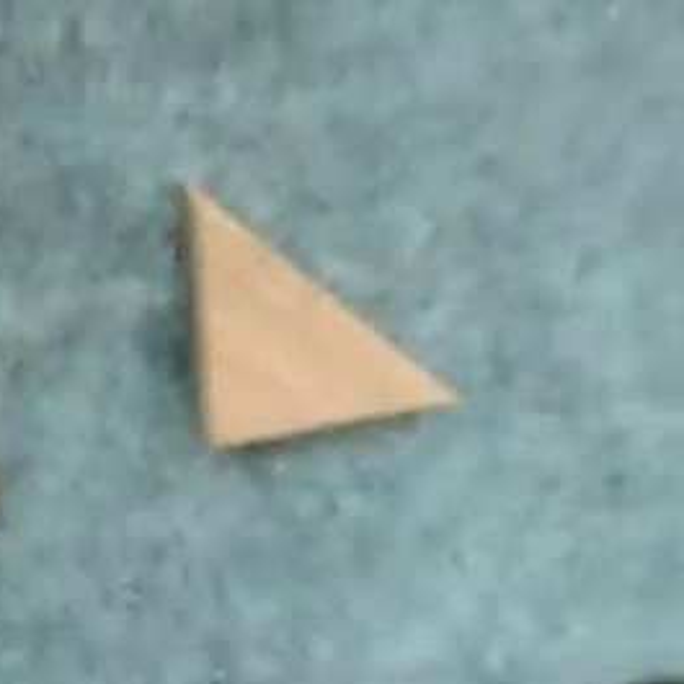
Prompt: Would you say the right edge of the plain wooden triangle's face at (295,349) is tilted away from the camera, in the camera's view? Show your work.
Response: Normal (right, down, forward): x=0.34, y=0.21, z=-0.92
Result: Yes

